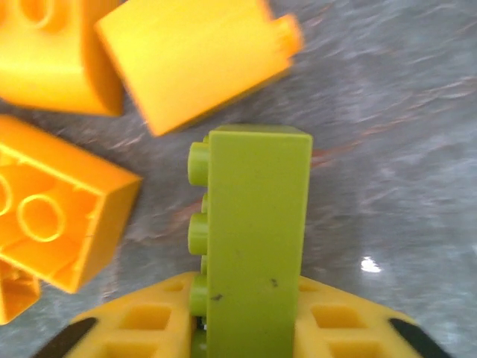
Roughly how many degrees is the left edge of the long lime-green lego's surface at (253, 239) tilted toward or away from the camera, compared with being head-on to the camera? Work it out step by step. Normal (right, down, forward): x=-0.06, y=0.21, z=-0.98
Result: 1° away from the camera.
